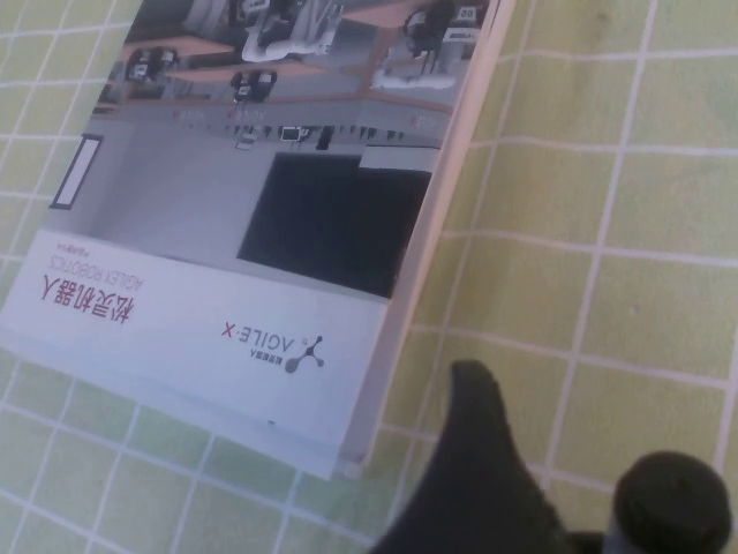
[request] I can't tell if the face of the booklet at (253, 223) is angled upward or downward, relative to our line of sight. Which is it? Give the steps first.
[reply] Normal (right, down, forward): x=-0.46, y=-0.35, z=-0.82
Result: upward
